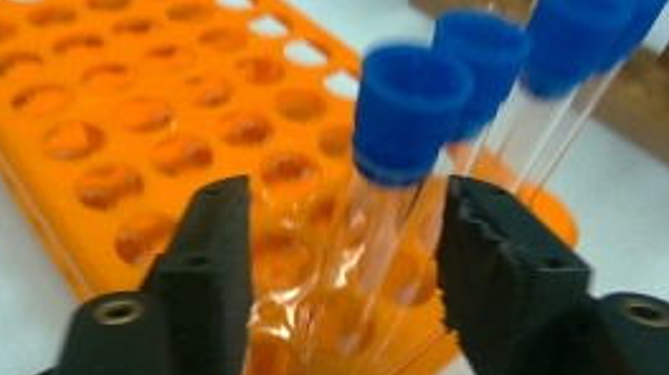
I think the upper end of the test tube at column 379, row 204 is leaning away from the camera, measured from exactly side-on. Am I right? no
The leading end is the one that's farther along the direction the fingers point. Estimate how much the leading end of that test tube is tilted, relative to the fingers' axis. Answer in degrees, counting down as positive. 57
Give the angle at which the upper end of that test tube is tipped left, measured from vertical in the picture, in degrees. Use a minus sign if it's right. -17
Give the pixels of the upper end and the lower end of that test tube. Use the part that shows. column 426, row 48 and column 332, row 356
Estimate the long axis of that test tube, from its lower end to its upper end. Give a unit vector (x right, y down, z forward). (0.13, -0.66, -0.74)
